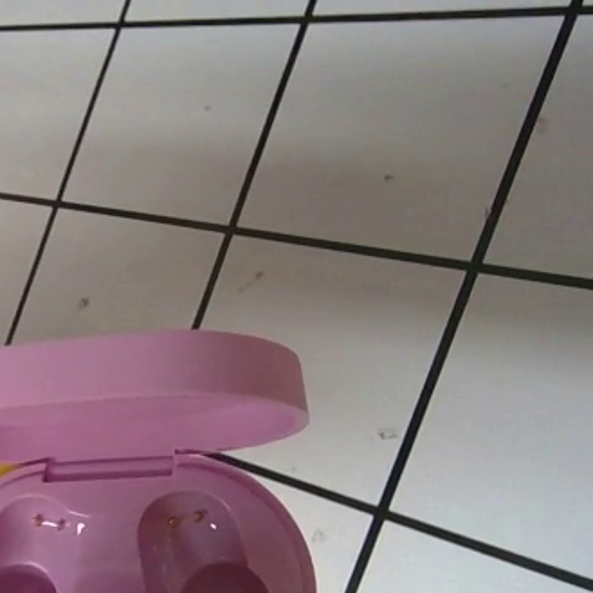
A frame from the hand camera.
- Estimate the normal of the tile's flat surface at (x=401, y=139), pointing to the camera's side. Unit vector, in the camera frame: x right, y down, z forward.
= (-0.22, -0.31, -0.92)
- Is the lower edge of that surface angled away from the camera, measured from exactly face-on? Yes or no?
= No
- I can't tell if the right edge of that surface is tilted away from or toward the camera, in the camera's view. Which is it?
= Toward the camera
